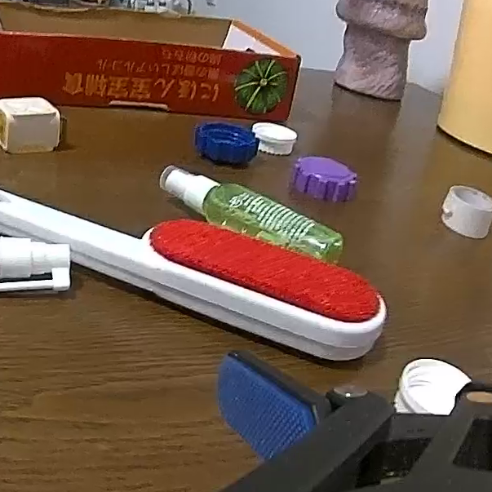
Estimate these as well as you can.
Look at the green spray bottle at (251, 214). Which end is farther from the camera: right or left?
The left end
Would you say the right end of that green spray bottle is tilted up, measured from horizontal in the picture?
No
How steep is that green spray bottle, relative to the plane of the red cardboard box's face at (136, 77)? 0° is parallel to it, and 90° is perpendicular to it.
53 degrees
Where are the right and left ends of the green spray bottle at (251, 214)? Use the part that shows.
(342, 253) and (160, 177)
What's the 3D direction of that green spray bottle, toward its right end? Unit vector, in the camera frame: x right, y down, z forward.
x=0.80, y=0.36, z=-0.47
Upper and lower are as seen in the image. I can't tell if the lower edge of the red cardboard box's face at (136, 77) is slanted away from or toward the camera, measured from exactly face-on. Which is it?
Away from the camera
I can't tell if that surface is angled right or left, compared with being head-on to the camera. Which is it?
Right
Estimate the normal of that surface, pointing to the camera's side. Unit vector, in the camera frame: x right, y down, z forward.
x=0.29, y=0.54, z=-0.79
